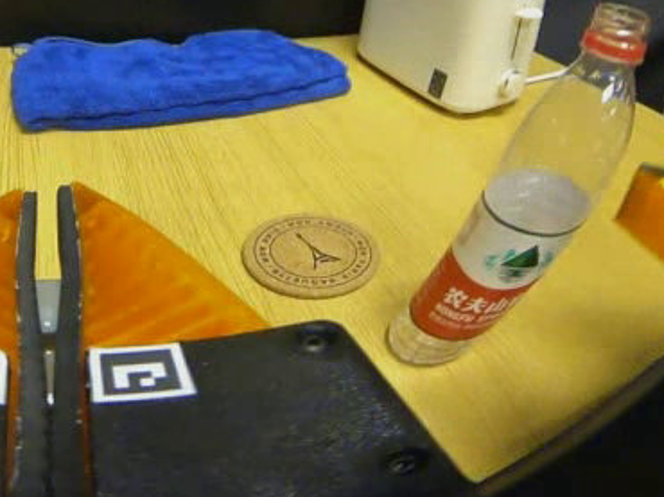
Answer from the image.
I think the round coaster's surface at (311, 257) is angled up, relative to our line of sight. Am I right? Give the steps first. Normal (right, down, forward): x=0.22, y=-0.73, z=-0.65
Result: yes
